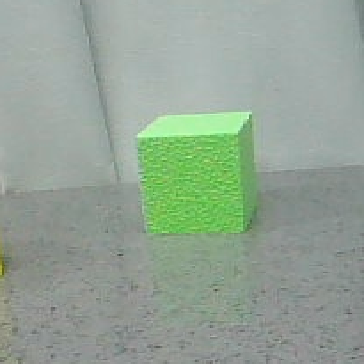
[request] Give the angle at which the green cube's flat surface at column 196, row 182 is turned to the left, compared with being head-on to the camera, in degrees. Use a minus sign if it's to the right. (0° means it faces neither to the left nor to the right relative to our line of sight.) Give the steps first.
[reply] Normal (right, down, forward): [-0.19, 0.29, -0.94]
Result: 10
